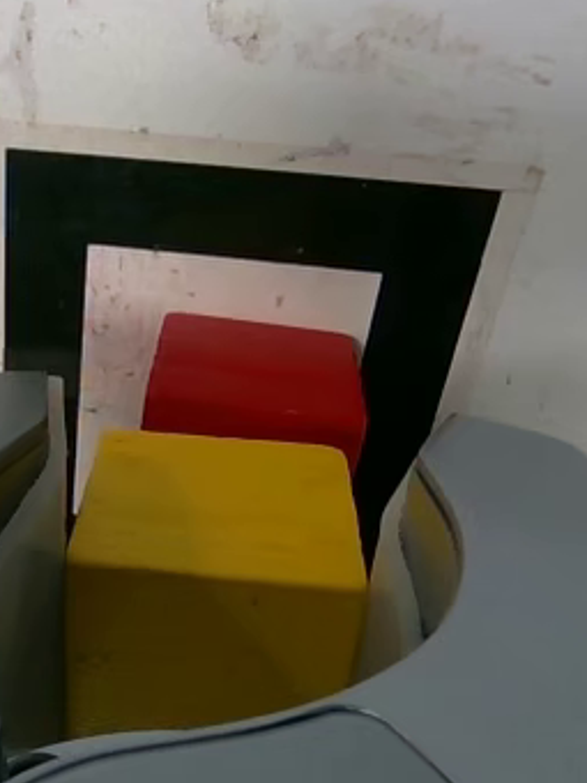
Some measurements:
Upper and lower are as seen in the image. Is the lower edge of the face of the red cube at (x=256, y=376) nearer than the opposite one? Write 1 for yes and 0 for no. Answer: 1
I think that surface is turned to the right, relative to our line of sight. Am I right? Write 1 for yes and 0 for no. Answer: 1
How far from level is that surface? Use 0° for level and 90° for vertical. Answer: 88°
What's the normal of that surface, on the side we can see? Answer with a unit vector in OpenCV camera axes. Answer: (0.17, -0.87, -0.45)
